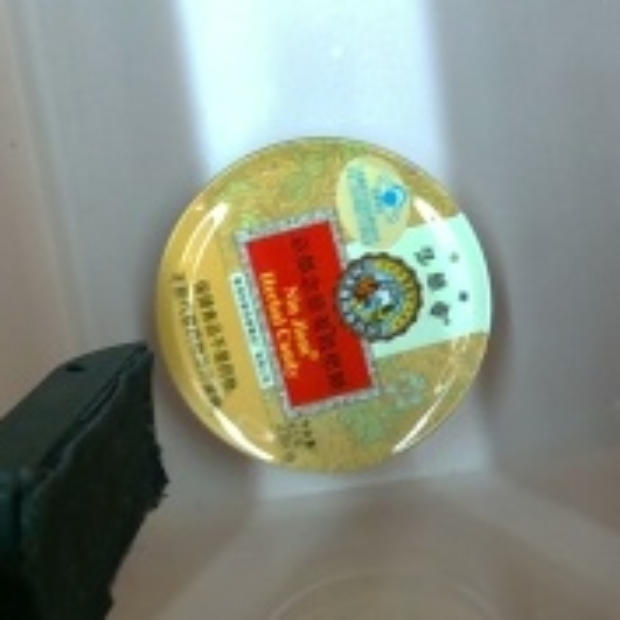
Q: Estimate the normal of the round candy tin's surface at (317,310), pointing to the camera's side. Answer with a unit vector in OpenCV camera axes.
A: (-0.03, 0.10, -0.99)
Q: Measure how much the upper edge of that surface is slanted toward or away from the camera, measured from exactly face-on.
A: 6 degrees toward.
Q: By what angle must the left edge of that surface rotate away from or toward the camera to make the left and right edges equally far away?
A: Turn it 1 degree toward the camera.
